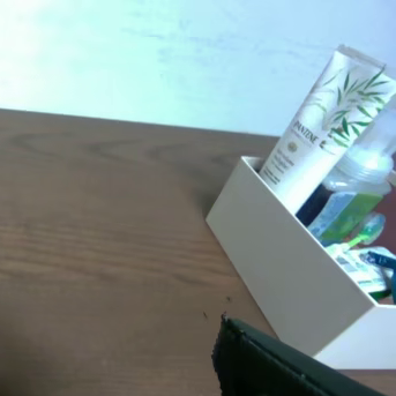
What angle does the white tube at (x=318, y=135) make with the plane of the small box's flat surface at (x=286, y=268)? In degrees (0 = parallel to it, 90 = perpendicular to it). 9 deg
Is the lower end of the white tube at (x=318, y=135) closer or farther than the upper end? Farther
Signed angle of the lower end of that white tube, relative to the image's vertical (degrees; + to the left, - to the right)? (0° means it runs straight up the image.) 36
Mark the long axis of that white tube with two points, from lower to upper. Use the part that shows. (x=270, y=203) and (x=377, y=54)
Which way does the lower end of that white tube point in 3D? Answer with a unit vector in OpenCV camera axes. (-0.43, 0.81, 0.40)
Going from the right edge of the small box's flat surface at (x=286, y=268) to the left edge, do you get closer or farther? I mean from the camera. Farther
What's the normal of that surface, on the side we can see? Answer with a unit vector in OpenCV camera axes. (-0.87, -0.03, -0.50)
